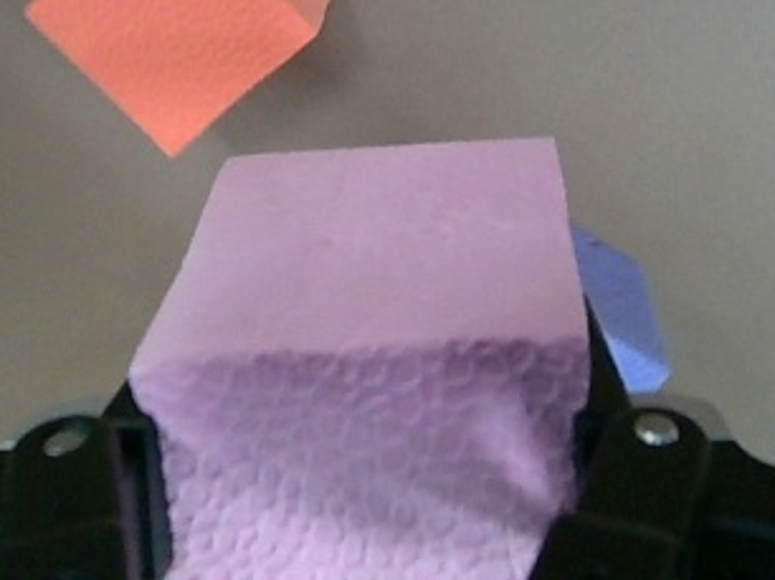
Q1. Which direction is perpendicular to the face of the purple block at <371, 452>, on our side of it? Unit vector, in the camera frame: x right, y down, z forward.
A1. [-0.10, 0.46, -0.88]

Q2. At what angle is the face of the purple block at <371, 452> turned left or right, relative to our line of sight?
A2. 8° left.

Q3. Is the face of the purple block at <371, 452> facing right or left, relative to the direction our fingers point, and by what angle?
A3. 3° left.

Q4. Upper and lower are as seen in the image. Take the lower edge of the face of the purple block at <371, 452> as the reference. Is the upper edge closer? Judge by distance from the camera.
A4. Yep.

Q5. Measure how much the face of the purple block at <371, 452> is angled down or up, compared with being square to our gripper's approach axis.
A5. 3° down.

